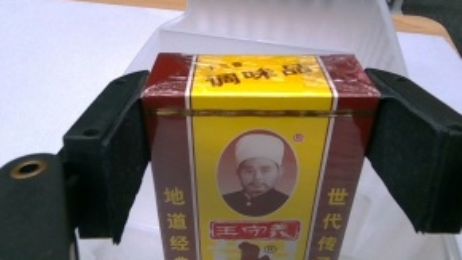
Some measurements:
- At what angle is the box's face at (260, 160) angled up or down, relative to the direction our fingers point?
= 4° down
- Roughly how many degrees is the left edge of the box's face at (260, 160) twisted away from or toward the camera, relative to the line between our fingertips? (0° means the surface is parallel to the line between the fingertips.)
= 0°
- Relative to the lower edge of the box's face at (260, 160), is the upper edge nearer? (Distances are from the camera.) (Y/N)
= Y
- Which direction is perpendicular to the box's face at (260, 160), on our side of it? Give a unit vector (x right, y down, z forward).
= [0.02, 0.53, -0.85]
